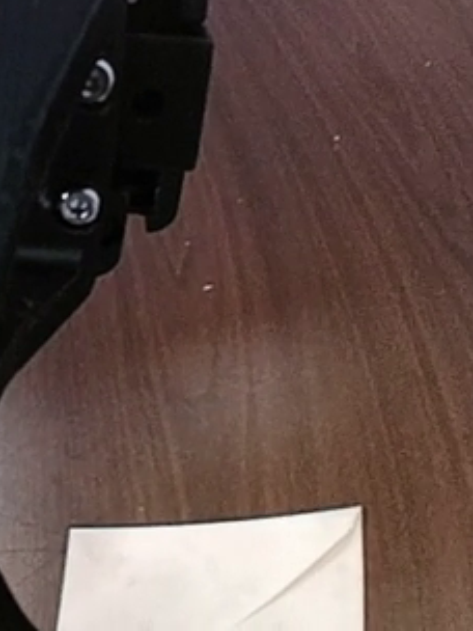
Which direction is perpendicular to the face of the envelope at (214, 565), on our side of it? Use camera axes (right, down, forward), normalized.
x=-0.04, y=-0.50, z=-0.87

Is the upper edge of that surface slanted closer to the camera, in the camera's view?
No

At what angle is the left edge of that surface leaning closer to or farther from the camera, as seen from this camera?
Farther by 1°

